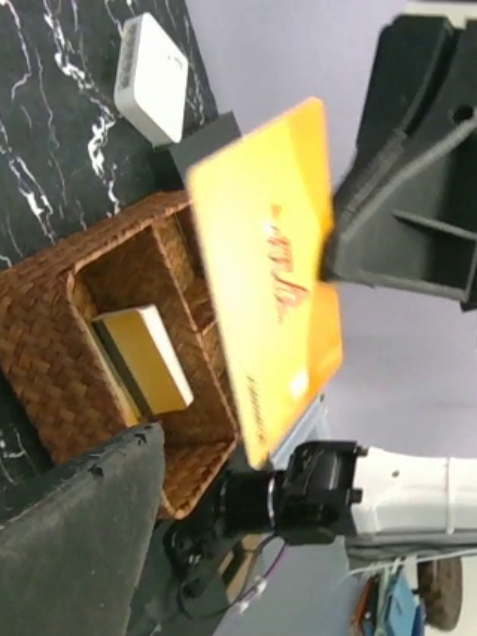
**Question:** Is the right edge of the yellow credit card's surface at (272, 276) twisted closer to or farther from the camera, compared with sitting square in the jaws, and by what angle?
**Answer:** 63° farther

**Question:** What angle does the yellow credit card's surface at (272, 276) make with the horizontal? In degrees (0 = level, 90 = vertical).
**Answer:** 21°

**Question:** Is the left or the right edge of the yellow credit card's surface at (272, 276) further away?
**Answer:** Right

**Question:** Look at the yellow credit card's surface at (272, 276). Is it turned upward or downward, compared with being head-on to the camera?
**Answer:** Down

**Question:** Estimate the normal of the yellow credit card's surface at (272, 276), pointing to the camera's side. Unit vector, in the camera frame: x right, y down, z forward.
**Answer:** x=0.80, y=0.19, z=-0.57

